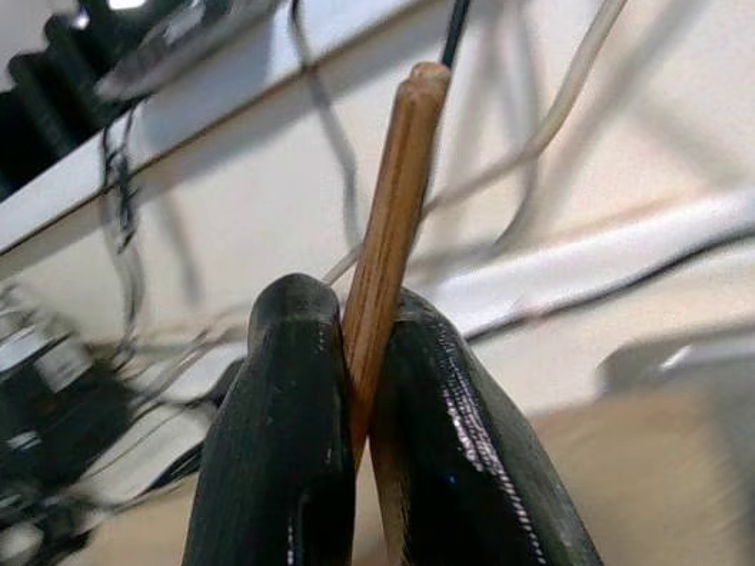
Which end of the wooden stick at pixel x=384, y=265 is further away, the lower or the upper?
lower
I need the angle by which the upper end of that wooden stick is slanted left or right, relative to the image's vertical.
12° right
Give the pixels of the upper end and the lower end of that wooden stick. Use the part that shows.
x=426, y=61 and x=341, y=465
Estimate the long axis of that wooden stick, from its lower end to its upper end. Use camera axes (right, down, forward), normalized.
(0.19, -0.93, -0.32)
